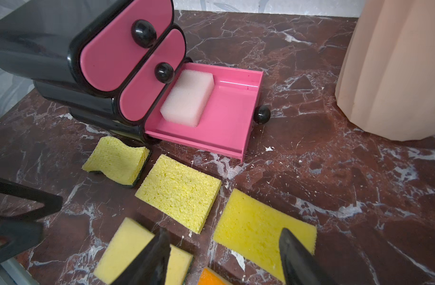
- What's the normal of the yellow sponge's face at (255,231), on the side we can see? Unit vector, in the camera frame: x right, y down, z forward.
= (-0.20, -0.48, -0.85)
